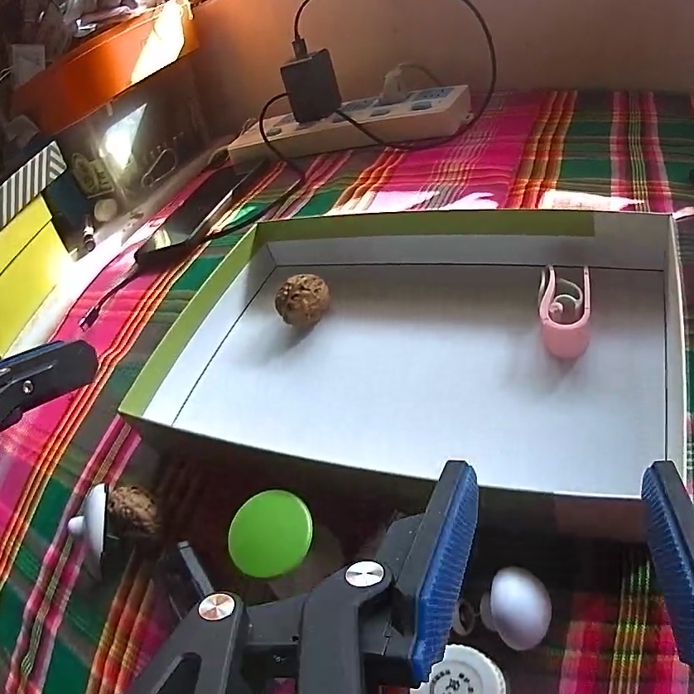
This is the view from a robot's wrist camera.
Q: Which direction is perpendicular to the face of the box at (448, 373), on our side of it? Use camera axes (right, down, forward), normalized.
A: x=-0.35, y=-0.67, z=-0.66
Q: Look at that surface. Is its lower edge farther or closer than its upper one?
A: closer
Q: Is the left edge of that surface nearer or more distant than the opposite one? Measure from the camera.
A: more distant
